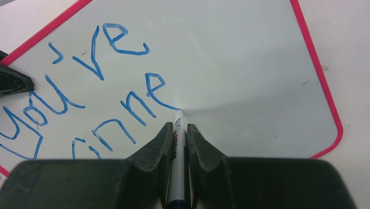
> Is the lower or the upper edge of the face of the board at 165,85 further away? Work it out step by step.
Normal (right, down, forward): x=0.09, y=0.41, z=-0.91
Result: The lower edge
